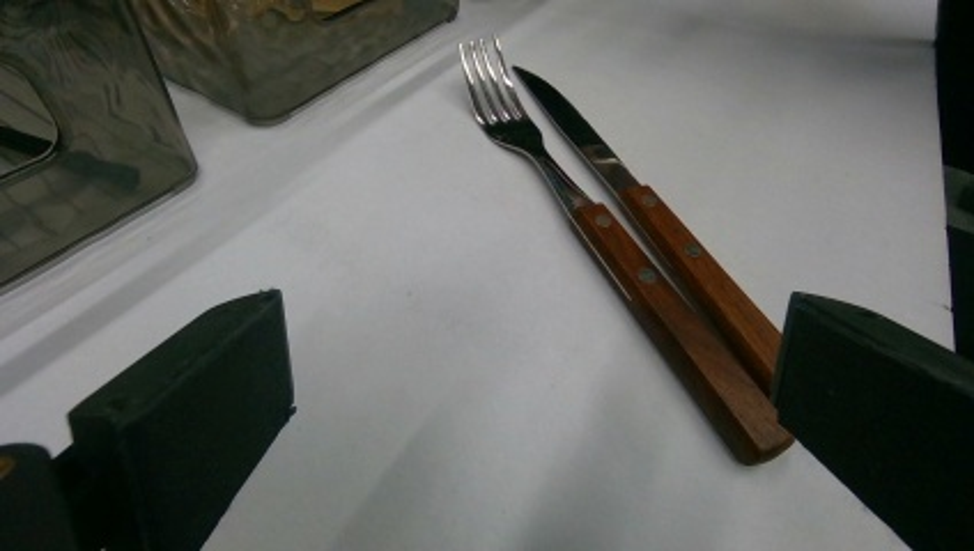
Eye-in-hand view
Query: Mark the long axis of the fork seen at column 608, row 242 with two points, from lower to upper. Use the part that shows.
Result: column 776, row 455 and column 454, row 50
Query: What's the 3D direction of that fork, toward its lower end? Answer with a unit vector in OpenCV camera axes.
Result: (0.38, 0.70, -0.60)
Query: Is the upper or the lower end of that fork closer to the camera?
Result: lower
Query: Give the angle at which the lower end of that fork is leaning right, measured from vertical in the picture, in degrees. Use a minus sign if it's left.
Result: 38
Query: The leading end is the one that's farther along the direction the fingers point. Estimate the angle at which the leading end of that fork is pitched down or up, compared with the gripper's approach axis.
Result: up by 31 degrees
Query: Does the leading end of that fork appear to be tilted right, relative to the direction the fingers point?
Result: no
